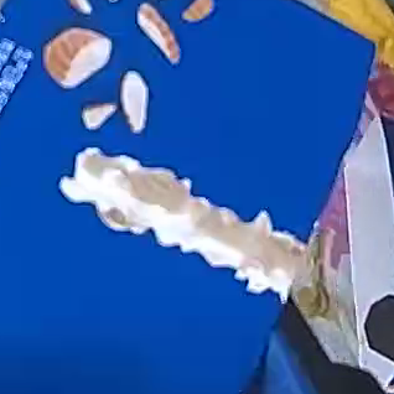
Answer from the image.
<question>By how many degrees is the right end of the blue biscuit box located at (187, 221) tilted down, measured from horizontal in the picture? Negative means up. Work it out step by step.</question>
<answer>Ends: right (306, 275); left (67, 166)
Result: 24</answer>
